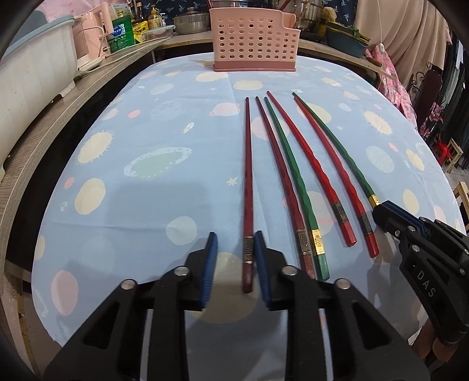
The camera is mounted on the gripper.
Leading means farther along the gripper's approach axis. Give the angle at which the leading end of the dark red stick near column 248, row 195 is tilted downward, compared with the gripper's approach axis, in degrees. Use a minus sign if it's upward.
-41
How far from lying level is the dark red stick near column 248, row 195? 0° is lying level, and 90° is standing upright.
0°
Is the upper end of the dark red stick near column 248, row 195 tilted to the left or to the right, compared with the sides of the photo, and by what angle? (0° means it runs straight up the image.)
0°
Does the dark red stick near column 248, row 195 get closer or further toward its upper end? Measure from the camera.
Further
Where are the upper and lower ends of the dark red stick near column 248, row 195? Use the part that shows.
column 246, row 97 and column 247, row 293
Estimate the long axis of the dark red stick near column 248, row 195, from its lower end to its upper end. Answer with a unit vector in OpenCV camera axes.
(0.04, -0.84, 0.55)
